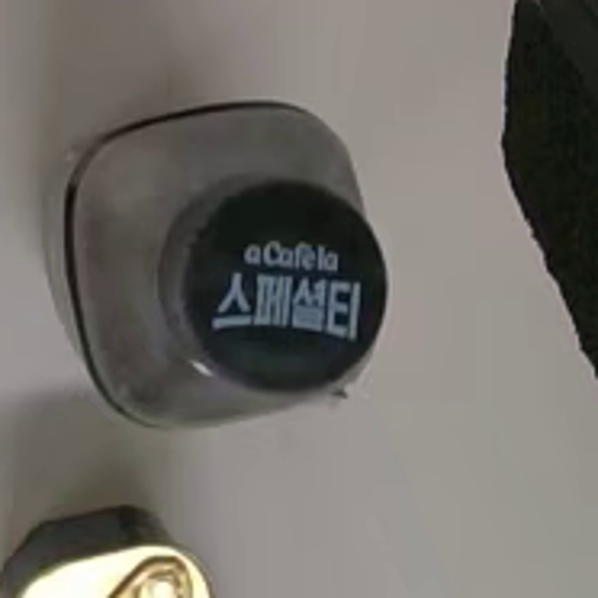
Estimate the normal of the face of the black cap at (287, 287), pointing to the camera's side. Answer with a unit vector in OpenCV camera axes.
[0.27, 0.12, -0.95]
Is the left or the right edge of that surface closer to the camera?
the left edge
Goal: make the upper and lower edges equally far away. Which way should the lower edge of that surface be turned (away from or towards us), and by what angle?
turn it 6° towards us
